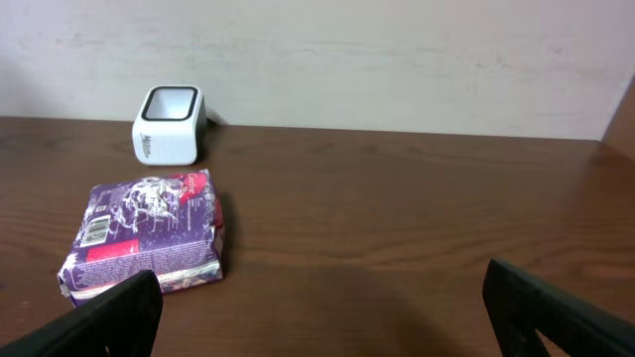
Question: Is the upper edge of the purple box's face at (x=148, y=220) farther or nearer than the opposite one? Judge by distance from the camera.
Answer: farther

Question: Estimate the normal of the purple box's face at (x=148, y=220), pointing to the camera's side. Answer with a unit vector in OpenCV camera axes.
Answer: [0.03, -0.82, -0.56]

